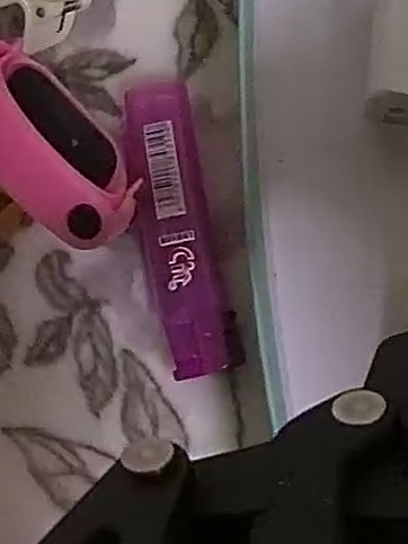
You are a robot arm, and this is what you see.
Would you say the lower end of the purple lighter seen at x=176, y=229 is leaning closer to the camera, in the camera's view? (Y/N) Y
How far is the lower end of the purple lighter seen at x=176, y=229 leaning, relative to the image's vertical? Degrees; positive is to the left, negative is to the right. -11
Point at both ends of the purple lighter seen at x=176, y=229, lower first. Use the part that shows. x=209, y=374 and x=154, y=81
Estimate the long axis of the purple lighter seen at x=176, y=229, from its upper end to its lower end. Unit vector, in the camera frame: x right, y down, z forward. [0.20, 0.97, -0.13]
